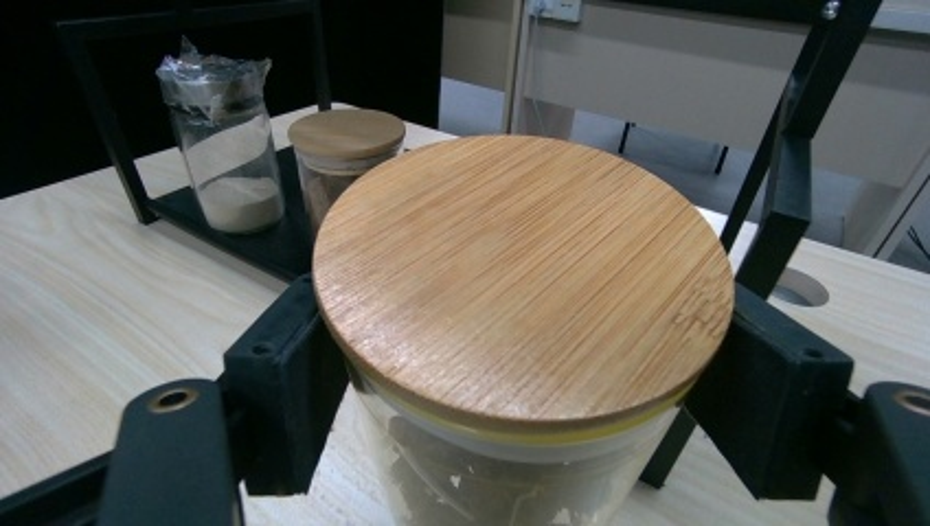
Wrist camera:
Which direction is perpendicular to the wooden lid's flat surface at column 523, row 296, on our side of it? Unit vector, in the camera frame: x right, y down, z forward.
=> x=0.08, y=-0.71, z=-0.70
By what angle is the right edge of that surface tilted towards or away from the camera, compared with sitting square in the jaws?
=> 4° away
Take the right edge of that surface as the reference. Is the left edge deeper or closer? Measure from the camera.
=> closer
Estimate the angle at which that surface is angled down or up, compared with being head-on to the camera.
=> 42° up
